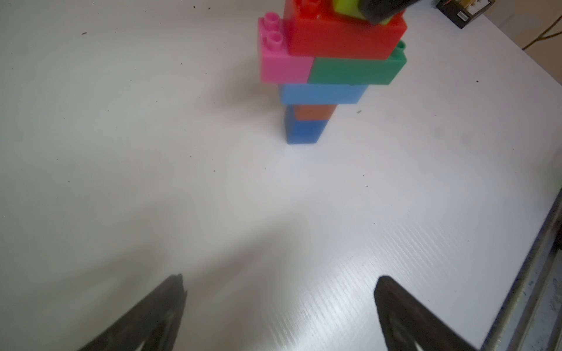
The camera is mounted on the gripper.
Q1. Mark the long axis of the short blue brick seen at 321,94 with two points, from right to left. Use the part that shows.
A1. 366,94 and 278,94

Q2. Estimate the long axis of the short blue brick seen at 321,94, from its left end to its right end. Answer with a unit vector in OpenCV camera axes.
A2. x=0.97, y=-0.08, z=0.21

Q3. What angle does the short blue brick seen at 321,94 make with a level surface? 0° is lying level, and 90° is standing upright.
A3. 2°.

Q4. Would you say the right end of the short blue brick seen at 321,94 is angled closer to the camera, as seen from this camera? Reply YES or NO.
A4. NO

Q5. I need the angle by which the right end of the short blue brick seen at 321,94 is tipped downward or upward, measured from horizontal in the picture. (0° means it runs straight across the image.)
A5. 0°.

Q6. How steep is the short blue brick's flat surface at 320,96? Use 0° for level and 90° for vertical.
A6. 88°.

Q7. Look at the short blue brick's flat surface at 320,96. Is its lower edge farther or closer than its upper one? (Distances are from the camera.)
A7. Farther.

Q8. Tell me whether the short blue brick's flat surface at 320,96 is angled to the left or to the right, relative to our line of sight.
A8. To the right.

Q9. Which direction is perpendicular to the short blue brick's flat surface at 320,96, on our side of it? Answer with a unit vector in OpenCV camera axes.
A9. x=0.16, y=0.92, z=-0.36

